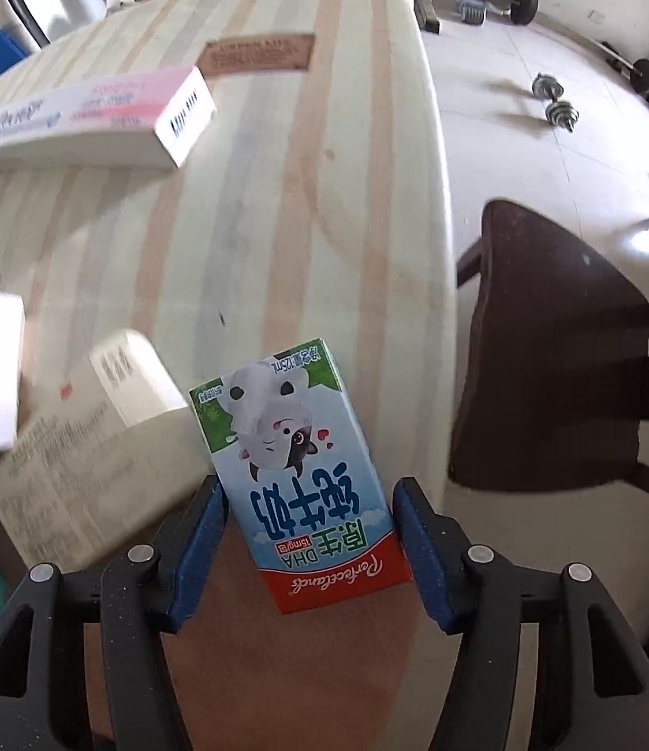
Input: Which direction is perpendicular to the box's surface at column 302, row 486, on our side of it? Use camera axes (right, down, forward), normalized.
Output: (0.03, -0.12, -0.99)
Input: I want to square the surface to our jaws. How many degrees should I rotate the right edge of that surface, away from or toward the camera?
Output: turn it 1 degree away from the camera
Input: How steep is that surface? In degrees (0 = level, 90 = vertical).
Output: 4 degrees
